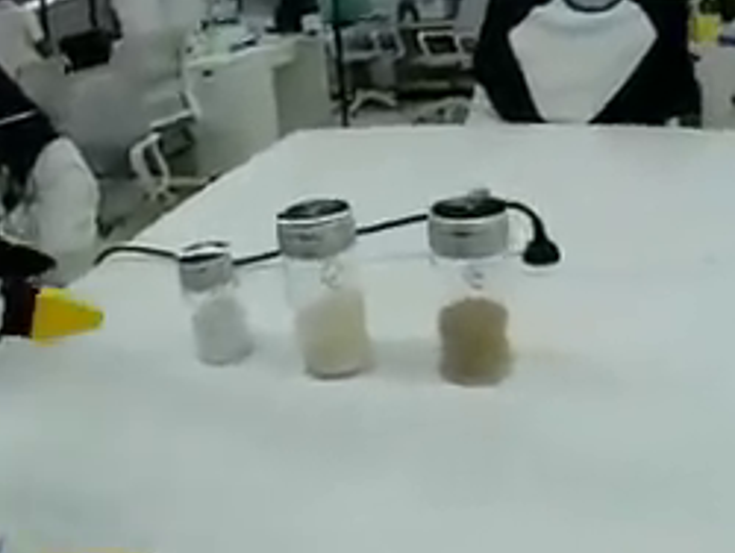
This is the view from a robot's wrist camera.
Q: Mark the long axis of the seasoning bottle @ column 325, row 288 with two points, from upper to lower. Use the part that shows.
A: column 310, row 200 and column 341, row 377
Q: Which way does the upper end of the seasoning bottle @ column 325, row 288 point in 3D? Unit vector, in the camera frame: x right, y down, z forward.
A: (-0.13, -0.90, -0.42)
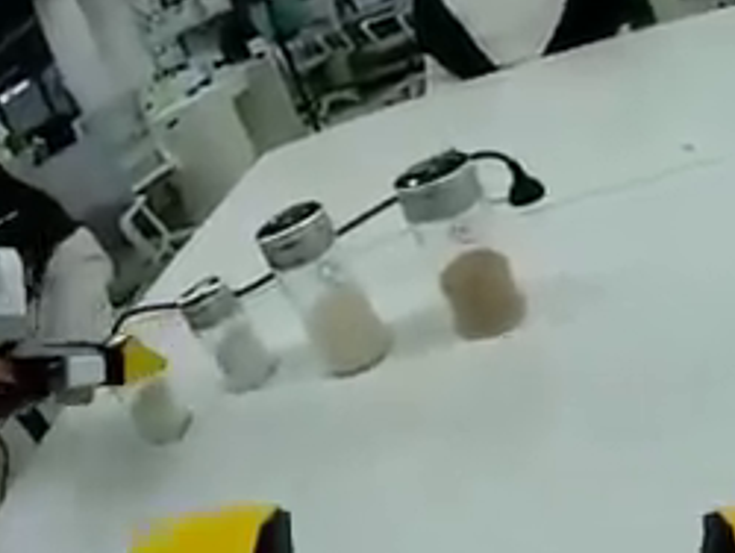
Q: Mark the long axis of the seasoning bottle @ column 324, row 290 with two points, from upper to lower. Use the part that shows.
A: column 279, row 213 and column 370, row 366
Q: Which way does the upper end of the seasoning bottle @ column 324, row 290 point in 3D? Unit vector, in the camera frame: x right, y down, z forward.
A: (-0.44, -0.80, -0.41)
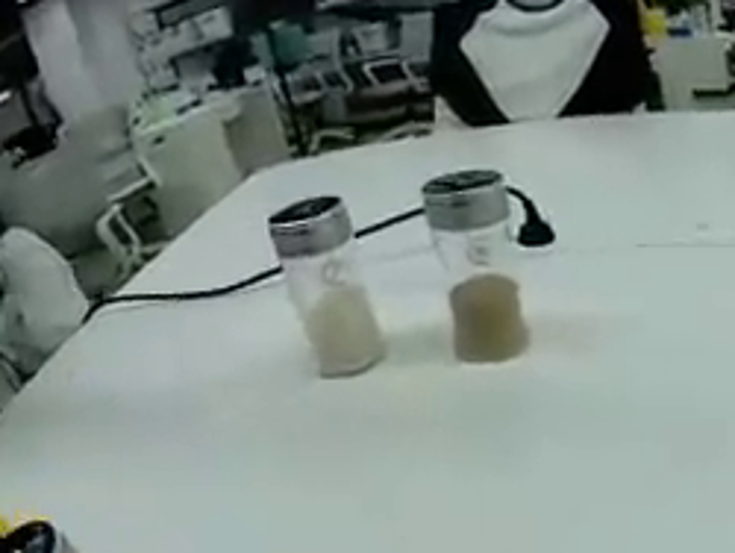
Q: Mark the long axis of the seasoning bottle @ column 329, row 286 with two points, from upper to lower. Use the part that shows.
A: column 304, row 199 and column 354, row 374
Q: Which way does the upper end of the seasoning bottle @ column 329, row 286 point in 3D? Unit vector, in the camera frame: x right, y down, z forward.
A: (-0.23, -0.91, -0.36)
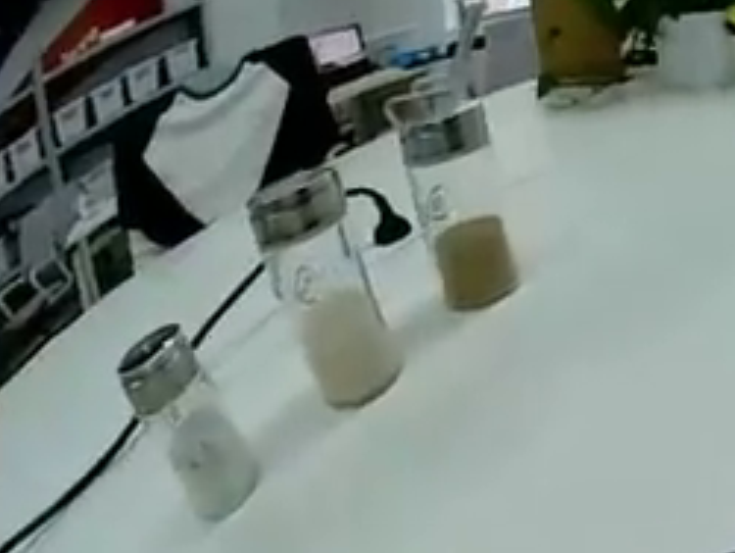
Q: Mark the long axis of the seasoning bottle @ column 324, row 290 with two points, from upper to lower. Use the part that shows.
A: column 282, row 179 and column 376, row 396
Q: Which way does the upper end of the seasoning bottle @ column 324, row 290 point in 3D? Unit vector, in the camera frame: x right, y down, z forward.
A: (-0.40, -0.85, -0.34)
